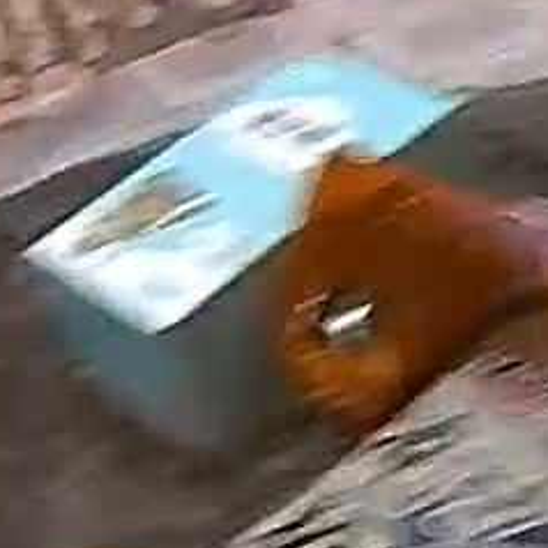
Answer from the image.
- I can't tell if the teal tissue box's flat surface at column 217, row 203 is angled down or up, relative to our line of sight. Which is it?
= Up.
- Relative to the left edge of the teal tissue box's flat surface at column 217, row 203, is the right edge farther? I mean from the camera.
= Nope.
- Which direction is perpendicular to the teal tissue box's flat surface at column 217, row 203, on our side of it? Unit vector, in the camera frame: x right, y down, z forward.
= (-0.31, -0.77, -0.56)
